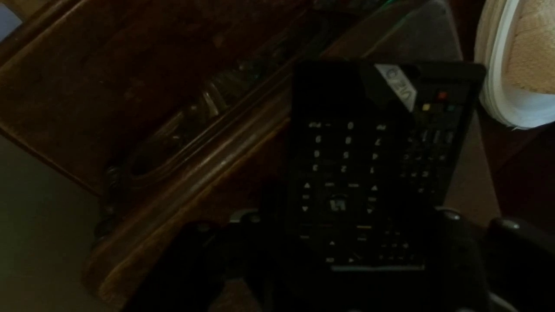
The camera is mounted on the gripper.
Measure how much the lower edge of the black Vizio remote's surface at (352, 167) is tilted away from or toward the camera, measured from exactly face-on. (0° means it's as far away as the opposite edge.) away by 31 degrees
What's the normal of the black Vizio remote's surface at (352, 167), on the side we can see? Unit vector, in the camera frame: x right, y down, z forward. [0.05, 0.48, -0.88]
